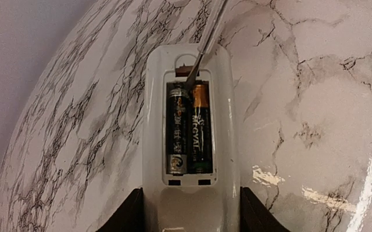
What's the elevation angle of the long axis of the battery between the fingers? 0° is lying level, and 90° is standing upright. 13 deg
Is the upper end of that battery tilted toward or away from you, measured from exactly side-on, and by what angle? away by 7 deg
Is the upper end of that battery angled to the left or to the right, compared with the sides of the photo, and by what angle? 0 deg
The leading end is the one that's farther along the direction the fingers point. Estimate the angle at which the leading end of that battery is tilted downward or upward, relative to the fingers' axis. up by 50 deg
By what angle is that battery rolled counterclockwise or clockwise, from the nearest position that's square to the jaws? CW by 2 deg
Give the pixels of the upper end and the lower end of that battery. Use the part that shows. (x=201, y=83) and (x=201, y=173)
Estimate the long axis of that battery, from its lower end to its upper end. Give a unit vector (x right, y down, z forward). [0.02, -0.98, 0.18]
